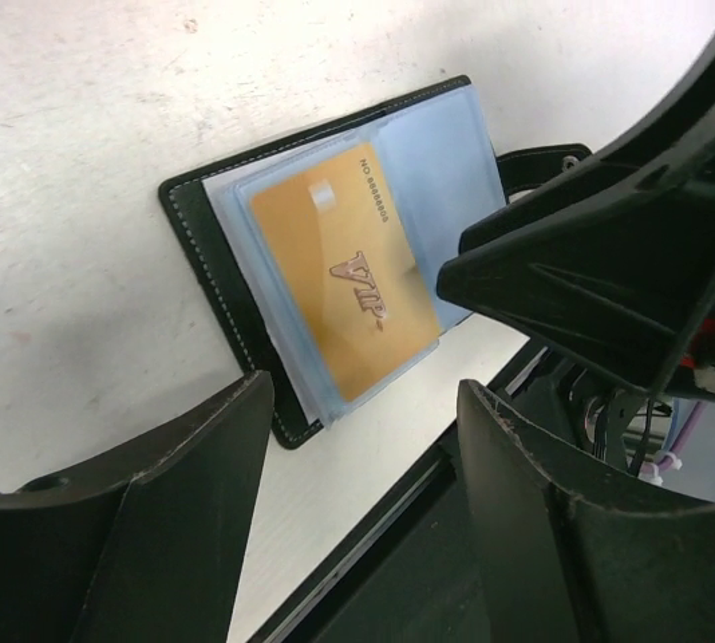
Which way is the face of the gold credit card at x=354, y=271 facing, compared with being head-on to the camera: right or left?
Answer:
Right.
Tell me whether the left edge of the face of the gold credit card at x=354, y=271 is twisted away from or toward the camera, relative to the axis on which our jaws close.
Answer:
Toward.
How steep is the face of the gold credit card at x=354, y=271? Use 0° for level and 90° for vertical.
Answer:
3°.
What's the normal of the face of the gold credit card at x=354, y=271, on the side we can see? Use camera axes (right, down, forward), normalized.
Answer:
[0.58, 0.08, -0.81]
